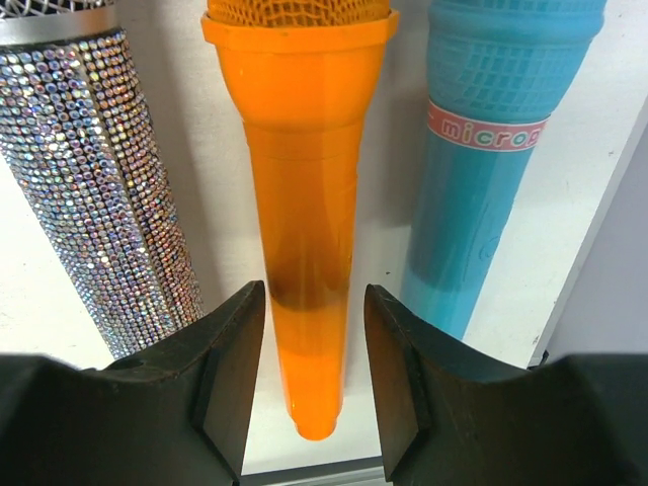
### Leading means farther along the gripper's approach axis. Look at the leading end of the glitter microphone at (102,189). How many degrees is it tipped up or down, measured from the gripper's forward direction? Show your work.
Ends: upper (35,0); lower (157,343)
Axis, lower to upper (right, down, forward): x=-0.01, y=-0.82, z=-0.57
Fingers: x=0.00, y=-0.76, z=0.64
Result: Up by 75 deg.

